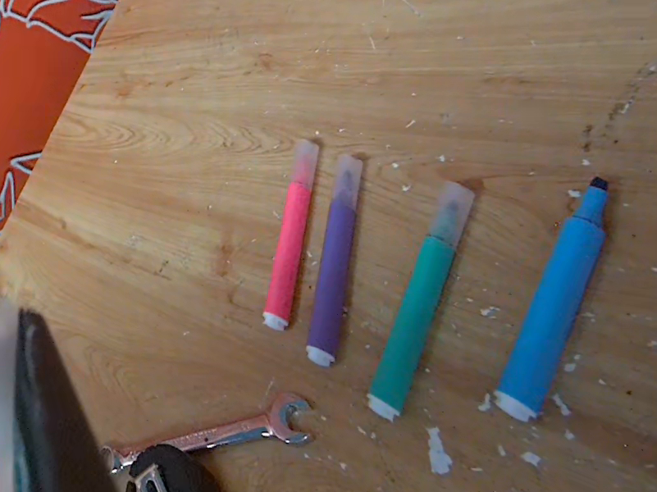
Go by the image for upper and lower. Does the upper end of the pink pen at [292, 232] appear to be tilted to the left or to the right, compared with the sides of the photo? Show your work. Ends: upper [310, 140]; lower [274, 329]
Result: To the right.
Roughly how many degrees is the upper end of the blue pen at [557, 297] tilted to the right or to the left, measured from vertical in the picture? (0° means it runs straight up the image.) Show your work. Ends: upper [603, 179]; lower [511, 416]
Result: 21 degrees to the right.
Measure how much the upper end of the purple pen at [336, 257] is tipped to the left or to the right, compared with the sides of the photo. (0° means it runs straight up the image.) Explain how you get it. Ends: upper [350, 155]; lower [321, 365]
Result: 8 degrees to the right.
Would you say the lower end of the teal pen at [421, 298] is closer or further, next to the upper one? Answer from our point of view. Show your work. Ends: lower [380, 416]; upper [461, 184]
Axis, upper to lower (right, down, forward): x=-0.40, y=0.89, z=-0.23
Result: Closer.
